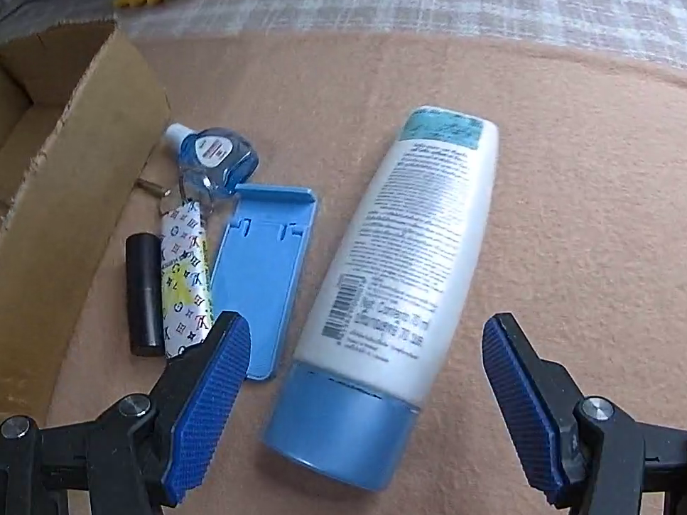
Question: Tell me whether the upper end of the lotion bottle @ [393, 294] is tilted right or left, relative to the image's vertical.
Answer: Right

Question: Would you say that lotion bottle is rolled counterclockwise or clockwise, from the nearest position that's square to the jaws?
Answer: Clockwise

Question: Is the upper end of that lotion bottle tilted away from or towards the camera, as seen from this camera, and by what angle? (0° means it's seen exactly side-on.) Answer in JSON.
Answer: {"direction": "away", "degrees": 22}

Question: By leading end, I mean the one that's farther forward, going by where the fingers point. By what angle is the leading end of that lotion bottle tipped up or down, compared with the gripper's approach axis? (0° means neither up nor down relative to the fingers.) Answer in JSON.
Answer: {"direction": "up", "degrees": 46}

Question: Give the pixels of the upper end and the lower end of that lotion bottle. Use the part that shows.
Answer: [461, 110] and [319, 474]

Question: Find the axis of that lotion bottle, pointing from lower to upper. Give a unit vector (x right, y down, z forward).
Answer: x=0.39, y=-0.86, z=0.34

